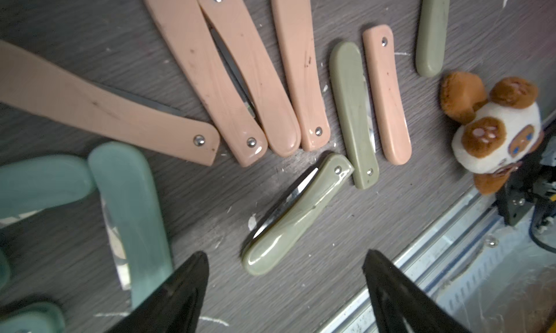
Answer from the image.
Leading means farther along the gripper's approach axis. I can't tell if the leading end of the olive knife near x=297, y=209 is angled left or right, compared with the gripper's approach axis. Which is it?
Right
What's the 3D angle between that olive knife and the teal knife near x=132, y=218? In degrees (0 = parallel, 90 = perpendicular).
51°
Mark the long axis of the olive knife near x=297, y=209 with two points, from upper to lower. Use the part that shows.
x=343, y=155 and x=246, y=270
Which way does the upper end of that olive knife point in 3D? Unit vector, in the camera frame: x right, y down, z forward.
(0.69, -0.72, 0.08)
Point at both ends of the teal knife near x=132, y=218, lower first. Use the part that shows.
x=150, y=299 and x=116, y=141
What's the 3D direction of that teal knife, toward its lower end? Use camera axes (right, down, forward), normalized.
(0.06, 0.96, 0.26)
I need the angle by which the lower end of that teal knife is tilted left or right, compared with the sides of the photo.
12° right
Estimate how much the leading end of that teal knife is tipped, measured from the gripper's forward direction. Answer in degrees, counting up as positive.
75
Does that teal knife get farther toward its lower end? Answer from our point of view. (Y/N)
Y
